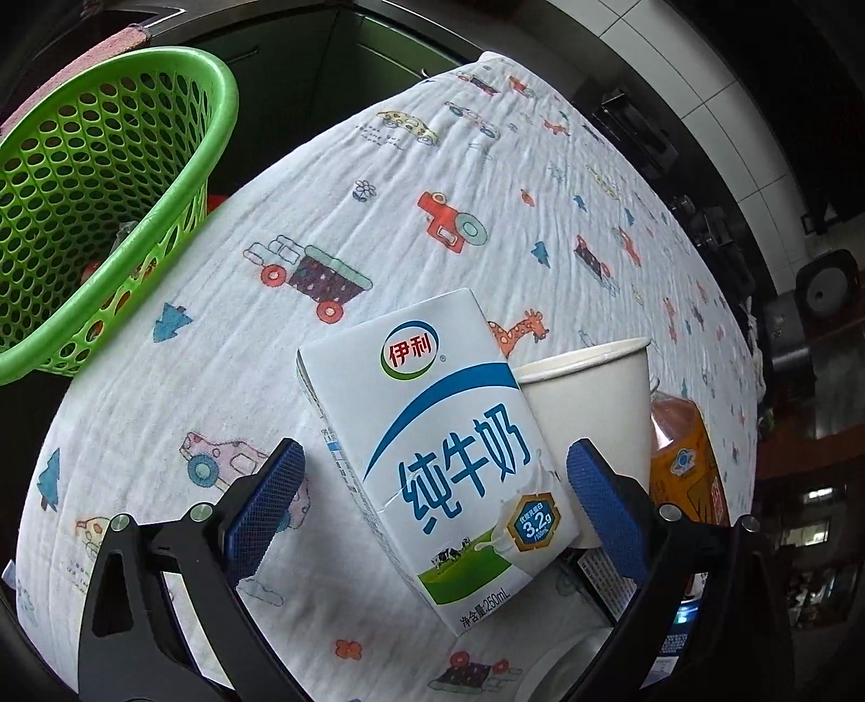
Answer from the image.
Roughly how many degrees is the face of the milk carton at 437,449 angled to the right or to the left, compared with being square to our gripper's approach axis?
28 degrees right
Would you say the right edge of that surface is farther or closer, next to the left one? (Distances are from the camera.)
farther
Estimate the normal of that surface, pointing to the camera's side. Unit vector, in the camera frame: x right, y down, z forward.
[0.41, -0.26, -0.87]
